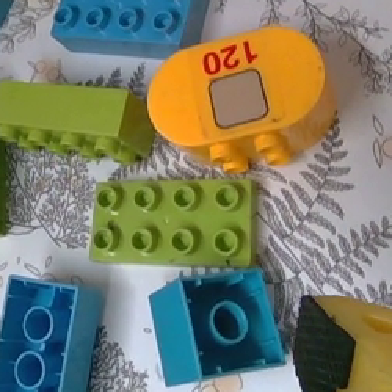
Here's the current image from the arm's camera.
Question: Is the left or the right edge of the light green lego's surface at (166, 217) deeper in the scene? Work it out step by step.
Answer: Normal (right, down, forward): (-0.30, -0.21, -0.93)
Result: The left edge

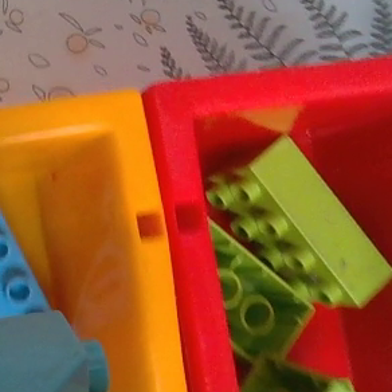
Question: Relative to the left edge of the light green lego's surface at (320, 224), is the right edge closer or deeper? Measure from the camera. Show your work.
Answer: Normal (right, down, forward): (0.47, -0.08, -0.88)
Result: Deeper

